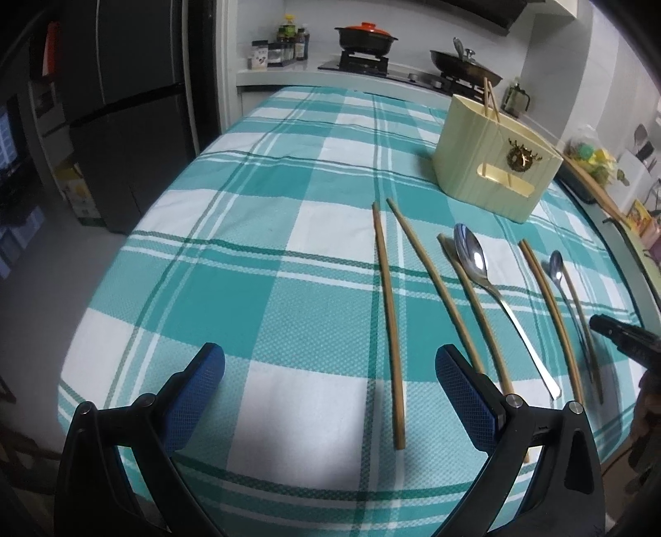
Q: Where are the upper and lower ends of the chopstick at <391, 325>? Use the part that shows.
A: <373, 201> and <400, 449>
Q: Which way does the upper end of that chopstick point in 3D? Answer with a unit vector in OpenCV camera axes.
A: [0.02, -0.78, 0.63]
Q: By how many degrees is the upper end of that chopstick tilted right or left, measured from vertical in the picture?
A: left by 6°
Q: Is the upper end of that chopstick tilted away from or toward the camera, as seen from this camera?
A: away
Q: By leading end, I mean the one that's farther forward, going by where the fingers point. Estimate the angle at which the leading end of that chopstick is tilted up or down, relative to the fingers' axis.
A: up by 37°
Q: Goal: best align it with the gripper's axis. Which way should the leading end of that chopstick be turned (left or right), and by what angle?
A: turn it left by 2°
